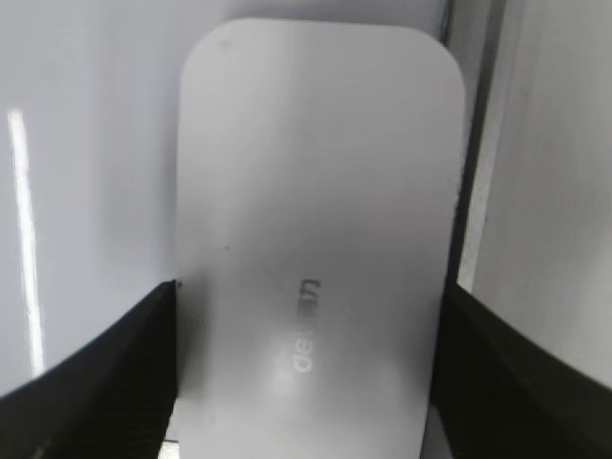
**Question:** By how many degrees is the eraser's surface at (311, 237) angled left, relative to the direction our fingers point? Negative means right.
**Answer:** 4

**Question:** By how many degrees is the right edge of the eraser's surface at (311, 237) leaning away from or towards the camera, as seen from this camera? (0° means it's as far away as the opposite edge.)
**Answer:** Towards the camera by 2 degrees

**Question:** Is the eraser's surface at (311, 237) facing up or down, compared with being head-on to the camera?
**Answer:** Down

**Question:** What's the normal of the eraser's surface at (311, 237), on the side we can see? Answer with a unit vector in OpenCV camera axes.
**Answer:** (-0.05, 0.20, -0.98)

